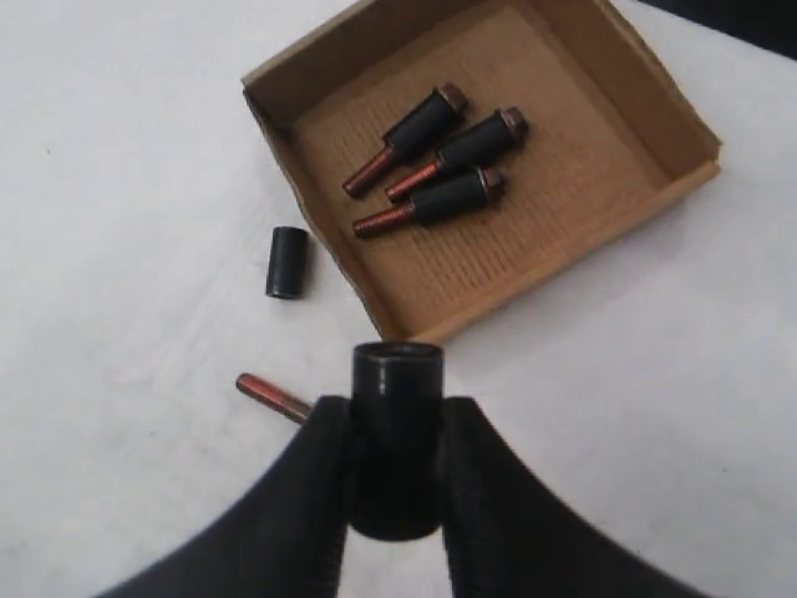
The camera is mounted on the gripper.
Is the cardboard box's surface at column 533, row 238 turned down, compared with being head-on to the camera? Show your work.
Normal (right, down, forward): [-0.14, -0.15, -0.98]
Result: no
